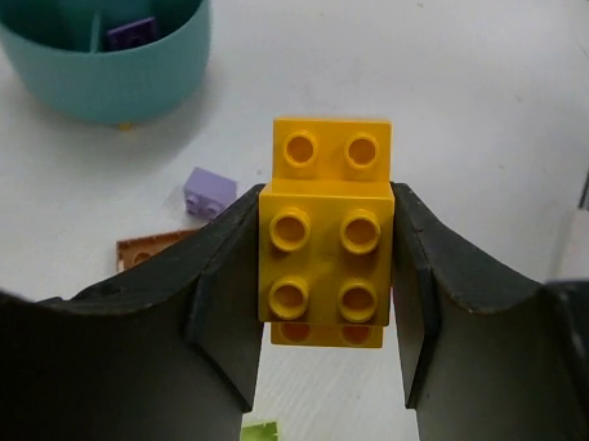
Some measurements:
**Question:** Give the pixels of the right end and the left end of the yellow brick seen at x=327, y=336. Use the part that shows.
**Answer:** x=383, y=337 and x=271, y=334

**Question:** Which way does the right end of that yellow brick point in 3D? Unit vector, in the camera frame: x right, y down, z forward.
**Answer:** (0.99, 0.02, -0.16)

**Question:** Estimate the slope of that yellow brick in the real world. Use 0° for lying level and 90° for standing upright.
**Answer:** 14 degrees

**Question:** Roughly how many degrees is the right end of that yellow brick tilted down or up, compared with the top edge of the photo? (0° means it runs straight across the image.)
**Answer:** down by 2 degrees

